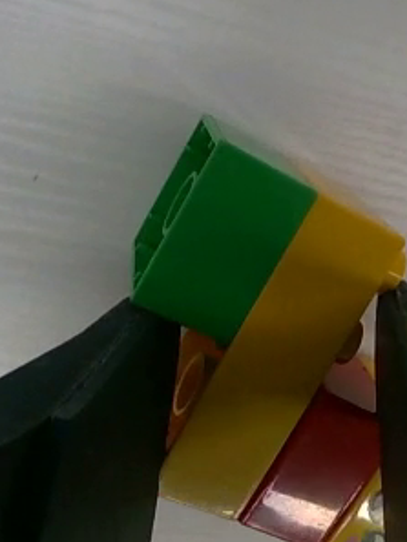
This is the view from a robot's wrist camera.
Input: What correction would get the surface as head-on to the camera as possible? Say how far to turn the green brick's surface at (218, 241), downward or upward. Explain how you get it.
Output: Normal (right, down, forward): (-0.01, 0.32, -0.95)
Result: turn it up by 17°
